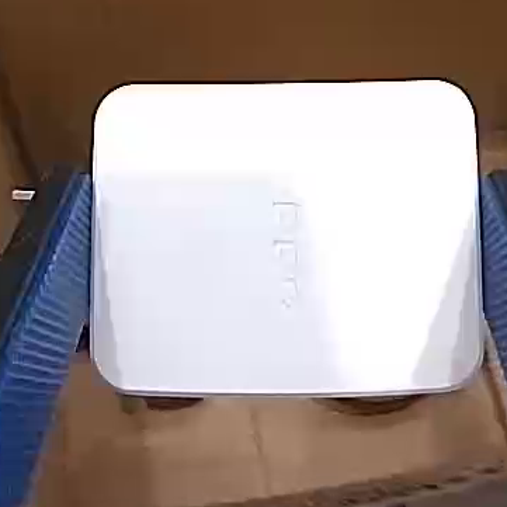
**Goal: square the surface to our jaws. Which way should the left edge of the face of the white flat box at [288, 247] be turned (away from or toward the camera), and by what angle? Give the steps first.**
Normal (right, down, forward): [-0.03, 0.16, -0.99]
Line between the fingertips: [1.00, 0.01, -0.02]
Result: turn it toward the camera by 1 degree

